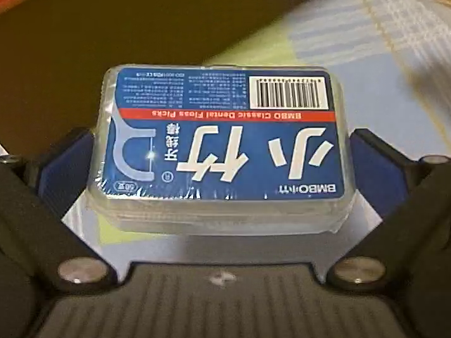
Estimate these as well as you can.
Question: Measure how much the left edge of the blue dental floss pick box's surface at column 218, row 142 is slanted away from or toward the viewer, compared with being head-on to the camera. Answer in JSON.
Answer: {"direction": "toward", "degrees": 1}

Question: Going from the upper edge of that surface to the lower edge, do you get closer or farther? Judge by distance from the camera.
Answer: Closer.

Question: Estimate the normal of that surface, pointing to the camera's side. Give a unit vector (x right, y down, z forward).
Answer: (0.03, -0.33, -0.94)

